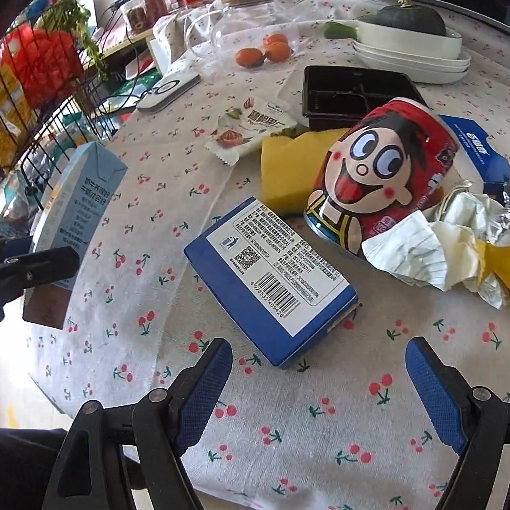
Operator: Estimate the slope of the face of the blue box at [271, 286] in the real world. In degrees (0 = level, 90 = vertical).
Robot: 0 degrees
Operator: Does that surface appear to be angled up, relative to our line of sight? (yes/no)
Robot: yes
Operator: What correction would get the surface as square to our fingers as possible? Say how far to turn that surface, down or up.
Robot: turn it 38 degrees down
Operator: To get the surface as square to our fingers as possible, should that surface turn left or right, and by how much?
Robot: turn it 2 degrees right
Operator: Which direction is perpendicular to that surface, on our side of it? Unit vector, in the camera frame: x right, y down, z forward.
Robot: x=-0.24, y=-0.45, z=-0.86
